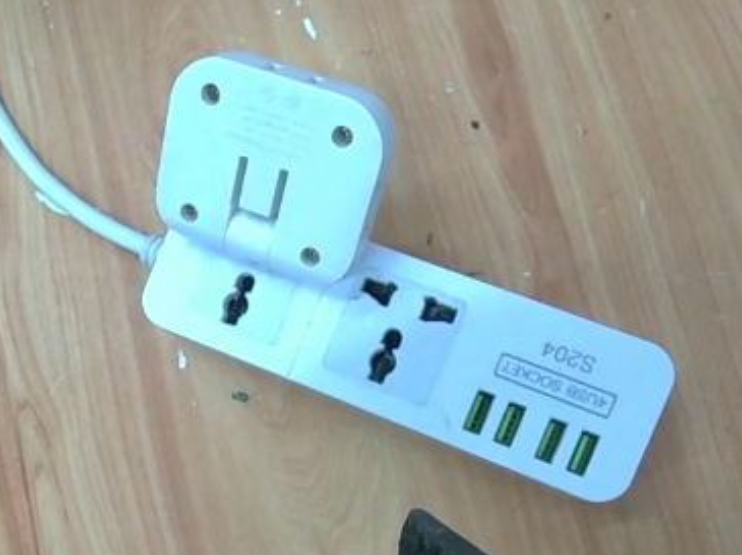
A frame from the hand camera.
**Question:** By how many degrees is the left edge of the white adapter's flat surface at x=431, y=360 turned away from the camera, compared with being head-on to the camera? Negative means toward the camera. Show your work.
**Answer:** Normal (right, down, forward): [-0.08, -0.19, -0.98]
Result: 1

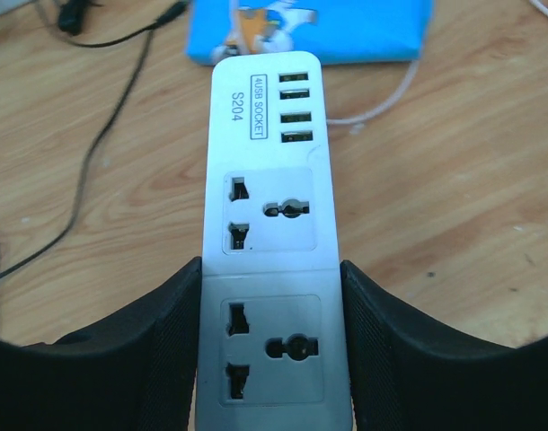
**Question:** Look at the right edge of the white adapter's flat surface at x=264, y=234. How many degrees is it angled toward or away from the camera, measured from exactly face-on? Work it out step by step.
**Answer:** Normal (right, down, forward): [-0.07, -0.39, -0.92]
Result: 6 degrees toward

